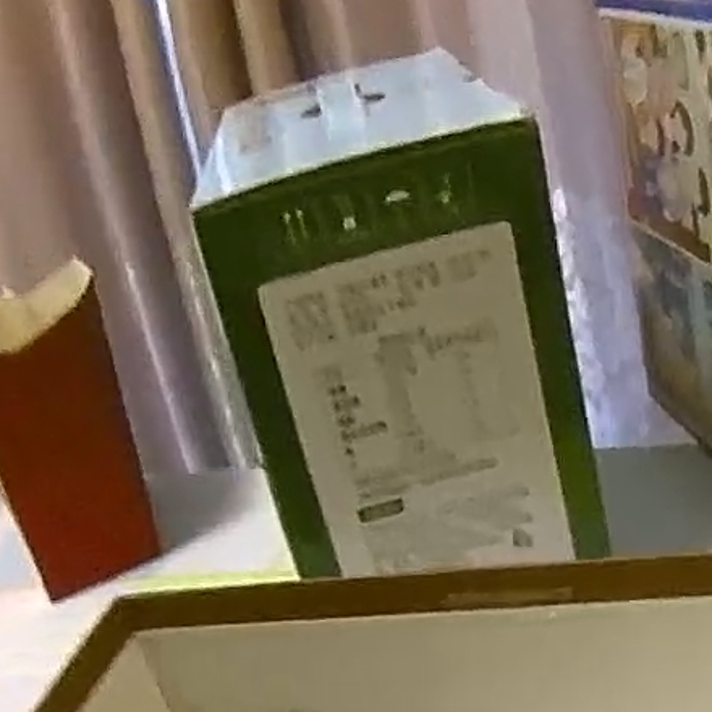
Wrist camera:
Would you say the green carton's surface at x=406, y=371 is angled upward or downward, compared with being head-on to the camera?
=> Down.
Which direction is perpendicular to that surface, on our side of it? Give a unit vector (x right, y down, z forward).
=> [0.05, 0.33, -0.94]
